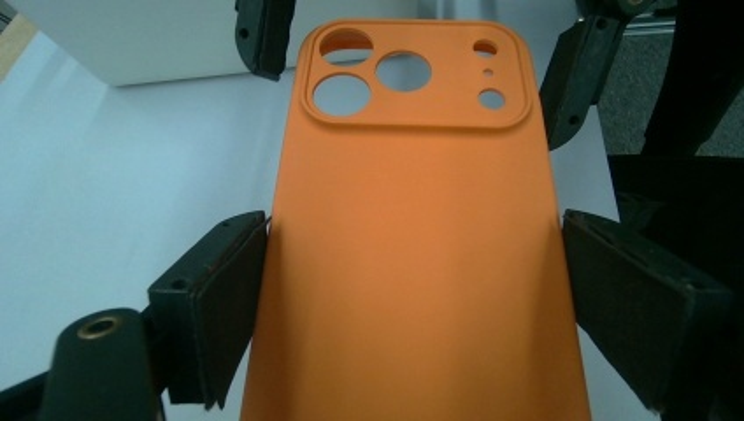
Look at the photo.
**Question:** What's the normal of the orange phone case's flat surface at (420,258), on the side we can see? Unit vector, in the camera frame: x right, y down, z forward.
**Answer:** [-0.01, -0.38, -0.92]

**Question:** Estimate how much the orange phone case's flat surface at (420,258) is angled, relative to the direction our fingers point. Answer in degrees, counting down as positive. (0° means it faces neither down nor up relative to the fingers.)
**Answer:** -40

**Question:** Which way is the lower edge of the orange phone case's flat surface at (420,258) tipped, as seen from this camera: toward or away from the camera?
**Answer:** Toward.

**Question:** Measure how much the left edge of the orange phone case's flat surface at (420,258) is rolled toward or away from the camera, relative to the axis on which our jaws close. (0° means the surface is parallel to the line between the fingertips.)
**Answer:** 1° away.

